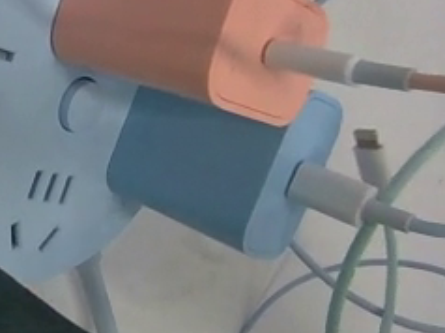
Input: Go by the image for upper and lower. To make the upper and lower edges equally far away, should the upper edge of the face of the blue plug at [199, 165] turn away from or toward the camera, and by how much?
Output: turn it toward the camera by 2°
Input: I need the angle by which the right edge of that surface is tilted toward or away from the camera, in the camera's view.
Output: toward the camera by 28°
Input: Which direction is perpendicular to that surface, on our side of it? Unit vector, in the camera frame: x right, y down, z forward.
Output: [-0.45, -0.03, -0.89]
